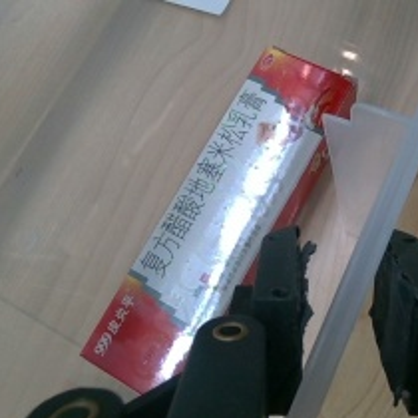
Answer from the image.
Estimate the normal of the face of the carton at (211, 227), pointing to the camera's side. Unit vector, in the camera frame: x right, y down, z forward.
(-0.29, -0.29, -0.91)
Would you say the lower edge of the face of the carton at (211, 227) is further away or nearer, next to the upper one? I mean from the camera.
Nearer.
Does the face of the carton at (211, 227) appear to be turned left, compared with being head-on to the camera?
Yes.
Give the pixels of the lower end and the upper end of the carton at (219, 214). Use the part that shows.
(116, 379) and (319, 55)
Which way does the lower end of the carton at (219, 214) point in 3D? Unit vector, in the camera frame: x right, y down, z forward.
(-0.53, 0.84, -0.10)
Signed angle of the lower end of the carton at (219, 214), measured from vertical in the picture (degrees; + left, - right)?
32
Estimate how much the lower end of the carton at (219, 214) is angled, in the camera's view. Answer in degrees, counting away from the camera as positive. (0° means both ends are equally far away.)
-7
